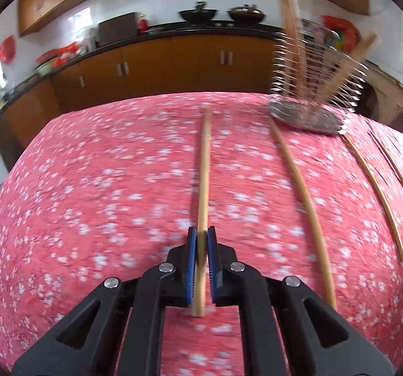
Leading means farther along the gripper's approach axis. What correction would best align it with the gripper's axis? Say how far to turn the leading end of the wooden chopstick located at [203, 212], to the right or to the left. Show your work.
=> Ends: upper [206, 107]; lower [198, 316]
Axis, lower to upper (right, down, forward): x=0.04, y=-0.77, z=0.64
Fingers: x=-0.01, y=-0.27, z=0.96
Result: Turn it 3 degrees to the left.
